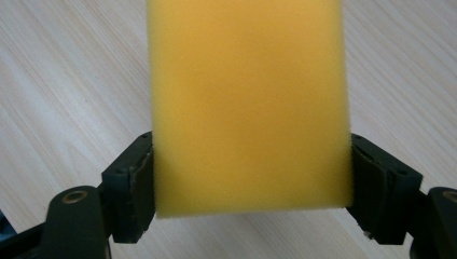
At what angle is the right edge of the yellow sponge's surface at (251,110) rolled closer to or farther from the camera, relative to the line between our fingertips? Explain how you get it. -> Normal (right, down, forward): x=-0.01, y=-0.01, z=-1.00
Line between the fingertips: x=1.00, y=0.01, z=0.01
Result: 1 degree closer to the camera.
